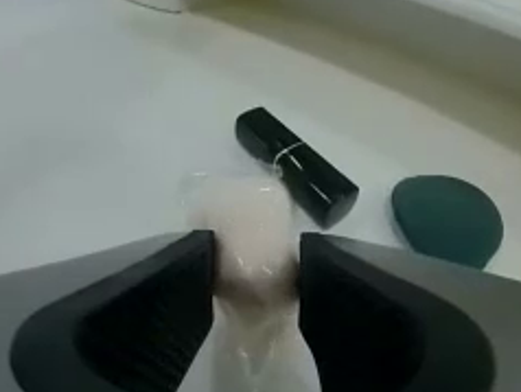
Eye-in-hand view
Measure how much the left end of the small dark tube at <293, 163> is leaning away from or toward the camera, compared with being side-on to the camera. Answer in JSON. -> {"direction": "away", "degrees": 29}
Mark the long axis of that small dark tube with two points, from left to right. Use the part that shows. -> <242, 114> and <347, 212>
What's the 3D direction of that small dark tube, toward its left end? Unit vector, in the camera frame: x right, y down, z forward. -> x=-0.59, y=-0.66, z=0.46
